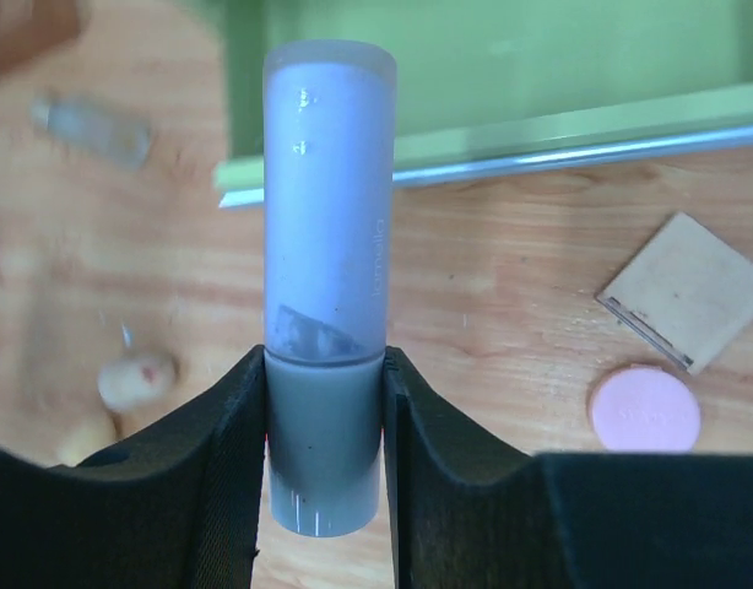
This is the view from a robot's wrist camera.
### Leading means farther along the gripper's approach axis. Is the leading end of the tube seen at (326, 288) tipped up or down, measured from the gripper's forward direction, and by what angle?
50° up

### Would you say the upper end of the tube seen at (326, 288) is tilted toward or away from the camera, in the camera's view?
Toward

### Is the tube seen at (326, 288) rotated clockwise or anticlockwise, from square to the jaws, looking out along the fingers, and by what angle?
3° clockwise

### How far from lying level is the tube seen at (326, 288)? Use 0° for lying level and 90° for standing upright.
10°

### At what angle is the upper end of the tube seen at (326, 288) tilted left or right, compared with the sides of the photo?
2° right

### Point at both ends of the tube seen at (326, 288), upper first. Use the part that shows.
(333, 40) and (319, 536)

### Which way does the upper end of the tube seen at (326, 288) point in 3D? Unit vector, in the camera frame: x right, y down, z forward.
x=0.05, y=-0.99, z=-0.17

